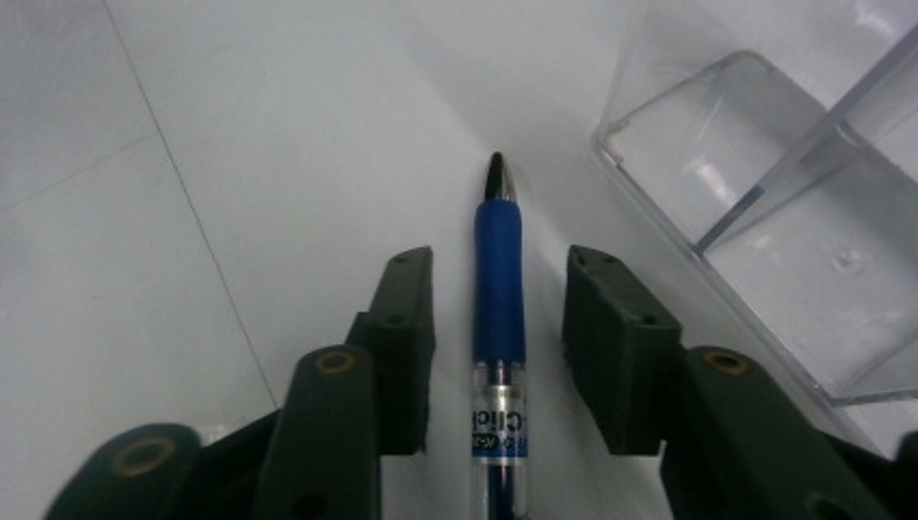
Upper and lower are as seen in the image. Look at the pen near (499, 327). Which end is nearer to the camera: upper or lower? lower
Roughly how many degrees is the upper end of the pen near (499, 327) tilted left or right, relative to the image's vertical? 0 degrees
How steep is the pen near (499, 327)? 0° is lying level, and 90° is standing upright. 1 degree
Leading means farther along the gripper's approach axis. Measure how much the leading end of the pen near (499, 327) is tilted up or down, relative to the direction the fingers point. 50 degrees up
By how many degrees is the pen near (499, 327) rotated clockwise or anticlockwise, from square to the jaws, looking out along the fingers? 2 degrees clockwise
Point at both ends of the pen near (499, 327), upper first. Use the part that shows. (499, 152) and (498, 519)
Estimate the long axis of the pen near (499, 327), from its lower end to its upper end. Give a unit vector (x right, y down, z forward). [0.03, -0.93, 0.37]
